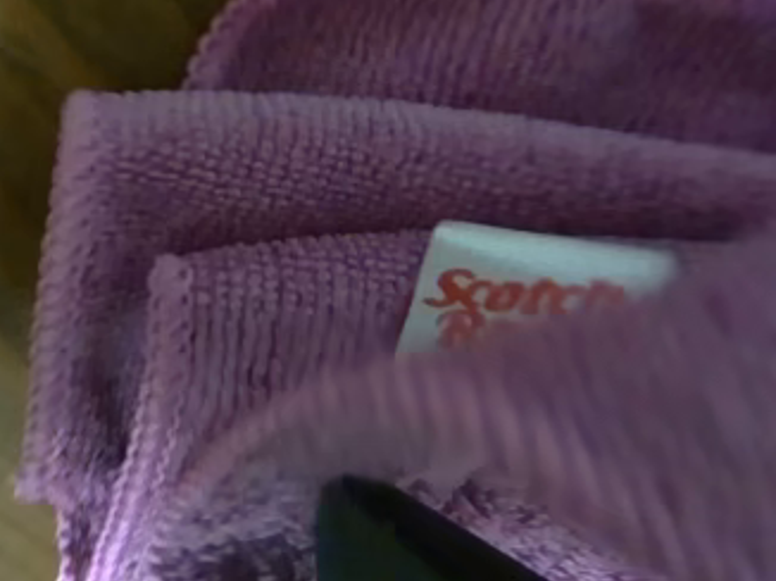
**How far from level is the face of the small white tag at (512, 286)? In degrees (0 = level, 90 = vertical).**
8°

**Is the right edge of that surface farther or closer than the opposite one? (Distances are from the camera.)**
Farther

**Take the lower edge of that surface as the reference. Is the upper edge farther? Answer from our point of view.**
No

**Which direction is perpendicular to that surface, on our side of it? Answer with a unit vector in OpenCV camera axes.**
(0.38, 0.25, -0.89)

